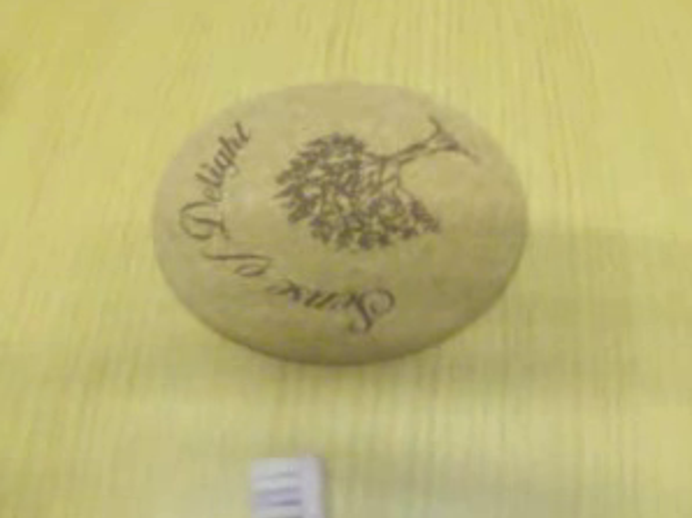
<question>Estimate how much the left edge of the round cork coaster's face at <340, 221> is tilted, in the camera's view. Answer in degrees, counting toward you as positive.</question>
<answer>0</answer>
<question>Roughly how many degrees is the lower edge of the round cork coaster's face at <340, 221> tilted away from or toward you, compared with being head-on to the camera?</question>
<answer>34° toward</answer>
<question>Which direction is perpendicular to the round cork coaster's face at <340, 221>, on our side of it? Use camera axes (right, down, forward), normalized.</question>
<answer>x=0.00, y=-0.52, z=-0.86</answer>
